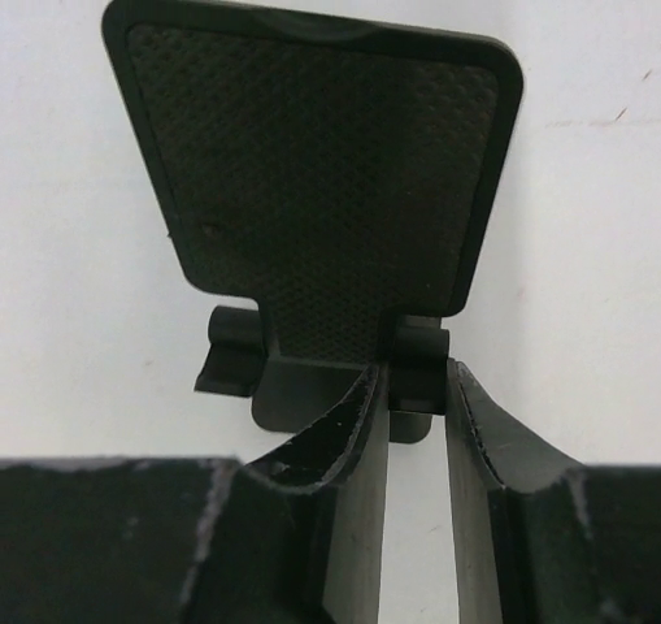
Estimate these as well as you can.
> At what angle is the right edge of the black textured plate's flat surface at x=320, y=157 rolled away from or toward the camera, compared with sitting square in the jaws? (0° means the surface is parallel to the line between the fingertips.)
toward by 2 degrees
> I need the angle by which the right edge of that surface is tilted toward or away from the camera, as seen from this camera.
toward by 12 degrees
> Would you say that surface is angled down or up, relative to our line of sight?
down
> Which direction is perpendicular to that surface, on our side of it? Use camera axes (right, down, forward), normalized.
x=-0.15, y=0.77, z=-0.62
